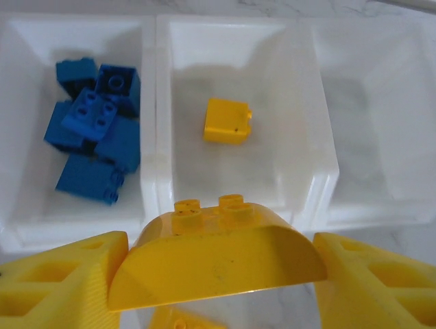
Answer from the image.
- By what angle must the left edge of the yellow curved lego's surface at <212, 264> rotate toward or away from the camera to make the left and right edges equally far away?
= turn it 6° away from the camera
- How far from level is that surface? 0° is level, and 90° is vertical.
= 13°
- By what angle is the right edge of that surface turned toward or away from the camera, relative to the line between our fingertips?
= 8° away from the camera
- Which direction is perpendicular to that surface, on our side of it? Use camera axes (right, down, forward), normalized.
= x=0.12, y=-0.05, z=-0.99
